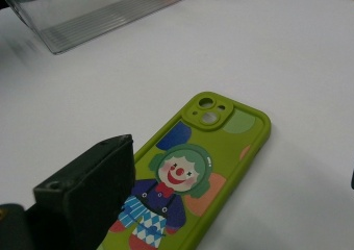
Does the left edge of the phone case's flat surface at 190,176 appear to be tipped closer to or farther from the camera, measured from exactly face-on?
Farther

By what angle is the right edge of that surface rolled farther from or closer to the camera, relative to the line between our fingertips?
6 deg closer

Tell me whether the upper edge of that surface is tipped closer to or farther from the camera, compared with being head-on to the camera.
Farther

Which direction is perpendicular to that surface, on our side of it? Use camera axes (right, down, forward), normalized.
[-0.23, -0.64, -0.73]

